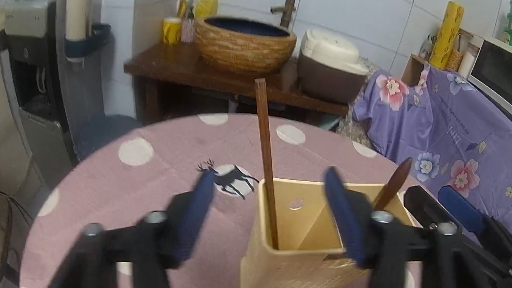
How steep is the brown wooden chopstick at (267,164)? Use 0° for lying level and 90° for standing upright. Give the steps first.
Ends: upper (260,78); lower (275,249)
Axis, lower to upper (right, down, forward): [-0.09, -0.94, -0.32]
Up: [0.18, -0.77, -0.61]
Result: 65 deg

